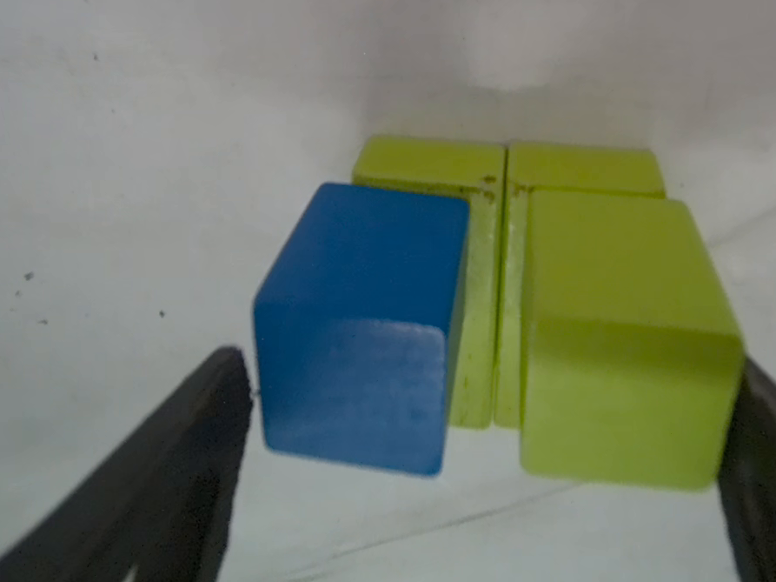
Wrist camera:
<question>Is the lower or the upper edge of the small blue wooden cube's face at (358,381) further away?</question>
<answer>Lower.</answer>
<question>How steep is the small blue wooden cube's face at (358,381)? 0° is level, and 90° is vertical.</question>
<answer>2°.</answer>
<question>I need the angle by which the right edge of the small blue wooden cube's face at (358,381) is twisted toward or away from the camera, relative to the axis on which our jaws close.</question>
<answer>Toward by 5°.</answer>
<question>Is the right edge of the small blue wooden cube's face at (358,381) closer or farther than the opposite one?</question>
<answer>Closer.</answer>
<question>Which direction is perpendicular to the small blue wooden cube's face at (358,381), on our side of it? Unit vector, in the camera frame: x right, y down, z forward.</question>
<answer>[-0.21, 0.63, -0.75]</answer>
